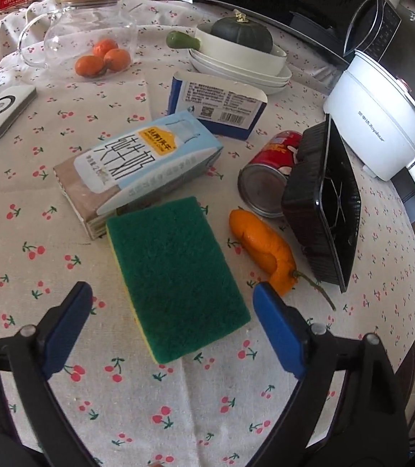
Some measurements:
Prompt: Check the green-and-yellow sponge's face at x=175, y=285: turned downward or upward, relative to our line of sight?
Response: Upward

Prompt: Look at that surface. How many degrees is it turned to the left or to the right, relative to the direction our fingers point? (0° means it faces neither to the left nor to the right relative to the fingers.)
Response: To the right by 13 deg

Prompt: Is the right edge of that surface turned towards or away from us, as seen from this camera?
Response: Away from us

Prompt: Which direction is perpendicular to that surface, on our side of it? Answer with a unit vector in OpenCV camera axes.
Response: x=0.33, y=-0.38, z=-0.86

